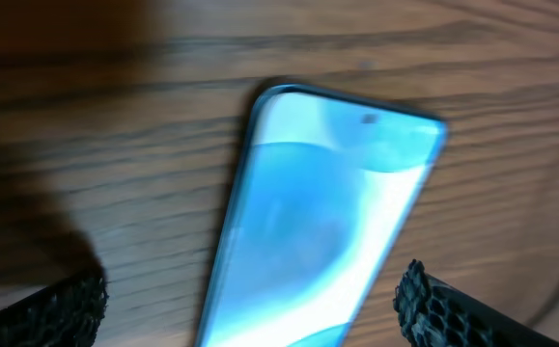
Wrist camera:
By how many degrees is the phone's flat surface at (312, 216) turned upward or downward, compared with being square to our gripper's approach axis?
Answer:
1 degree down
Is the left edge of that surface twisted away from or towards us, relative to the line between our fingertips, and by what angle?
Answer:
20 degrees towards
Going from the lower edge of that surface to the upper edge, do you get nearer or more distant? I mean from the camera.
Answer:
nearer
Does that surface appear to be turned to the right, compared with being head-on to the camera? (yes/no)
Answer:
yes
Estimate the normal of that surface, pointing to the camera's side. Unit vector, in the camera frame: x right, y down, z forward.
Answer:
[0.40, 0.44, -0.80]
